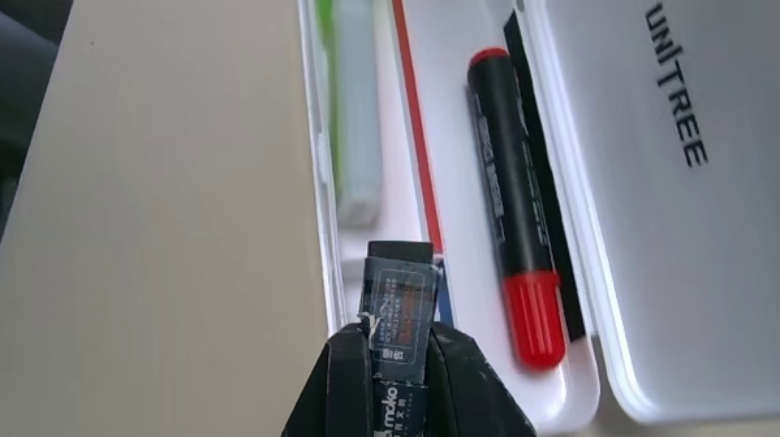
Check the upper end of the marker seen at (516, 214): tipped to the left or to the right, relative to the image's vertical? To the left
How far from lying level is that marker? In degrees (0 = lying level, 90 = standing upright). 1°
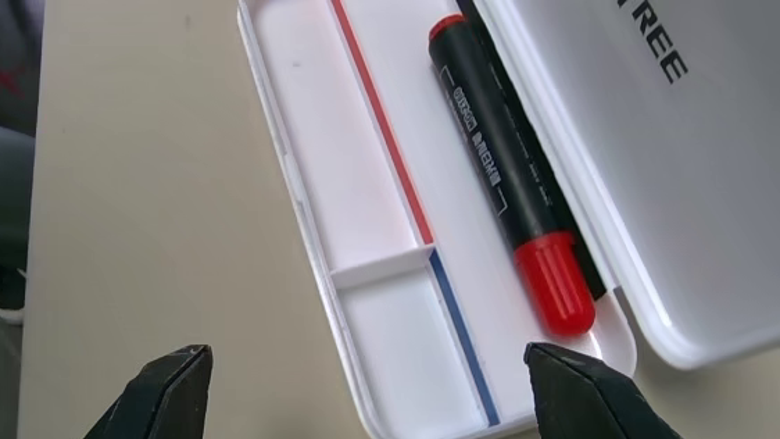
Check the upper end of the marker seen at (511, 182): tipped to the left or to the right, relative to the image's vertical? To the left
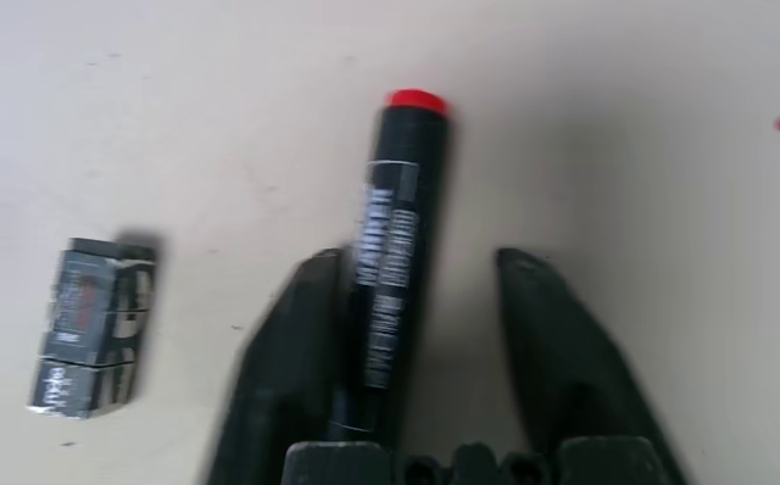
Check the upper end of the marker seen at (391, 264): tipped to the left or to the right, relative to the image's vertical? To the right
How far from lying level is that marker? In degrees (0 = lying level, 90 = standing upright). 5°
